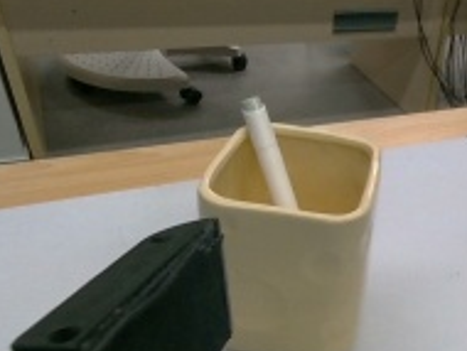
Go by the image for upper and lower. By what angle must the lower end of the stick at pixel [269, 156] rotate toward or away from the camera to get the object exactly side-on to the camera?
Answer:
turn it away from the camera by 4°
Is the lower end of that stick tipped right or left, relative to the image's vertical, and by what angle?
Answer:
right by 19°
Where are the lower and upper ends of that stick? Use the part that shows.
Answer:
[289, 212] and [249, 97]
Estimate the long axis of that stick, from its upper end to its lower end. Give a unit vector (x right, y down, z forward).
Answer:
(0.32, 0.95, -0.06)
